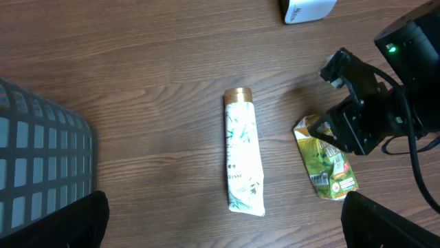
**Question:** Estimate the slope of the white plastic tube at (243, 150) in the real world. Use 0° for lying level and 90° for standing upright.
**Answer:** 2°

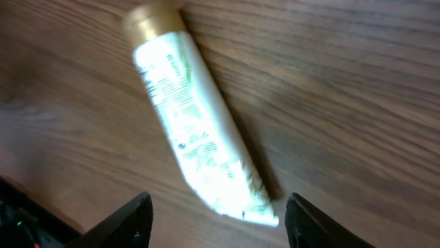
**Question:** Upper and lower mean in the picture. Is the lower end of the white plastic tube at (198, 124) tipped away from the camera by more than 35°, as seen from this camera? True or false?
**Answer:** false

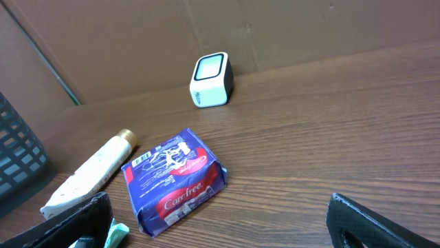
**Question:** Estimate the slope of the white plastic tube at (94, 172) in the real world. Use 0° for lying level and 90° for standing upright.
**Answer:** 2°

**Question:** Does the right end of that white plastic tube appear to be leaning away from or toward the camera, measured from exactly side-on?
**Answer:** away

